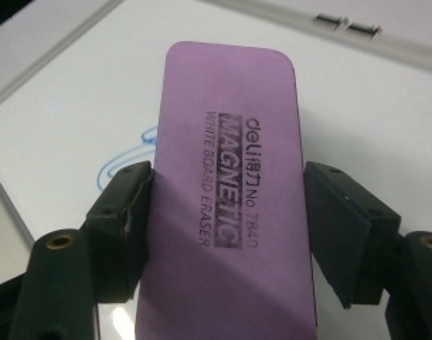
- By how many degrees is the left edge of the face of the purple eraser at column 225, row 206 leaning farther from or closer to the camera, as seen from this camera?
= Closer by 6°.
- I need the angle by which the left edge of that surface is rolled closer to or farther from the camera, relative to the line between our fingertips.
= 0°.
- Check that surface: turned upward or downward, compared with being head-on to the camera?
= Up.
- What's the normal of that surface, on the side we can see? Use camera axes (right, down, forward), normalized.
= [0.06, -0.37, -0.93]
